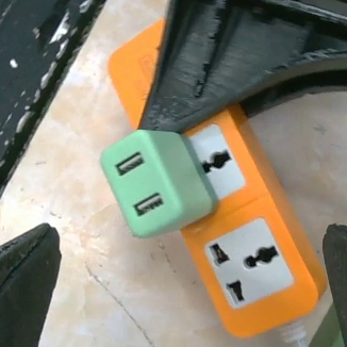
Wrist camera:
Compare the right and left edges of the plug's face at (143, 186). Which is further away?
Left.

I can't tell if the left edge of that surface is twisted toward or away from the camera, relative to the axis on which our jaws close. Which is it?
Away.

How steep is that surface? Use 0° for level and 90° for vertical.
31°.

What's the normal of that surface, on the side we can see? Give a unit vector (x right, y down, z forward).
x=-0.32, y=0.02, z=-0.95

